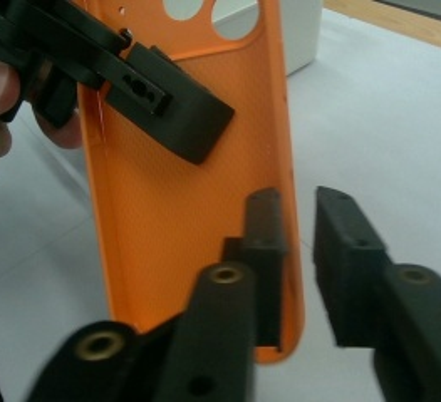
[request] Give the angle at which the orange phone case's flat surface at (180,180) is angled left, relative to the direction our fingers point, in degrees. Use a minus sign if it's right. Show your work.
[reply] Normal (right, down, forward): [-0.35, 0.17, -0.92]
Fingers: [0.10, -0.30, 0.95]
Result: 14
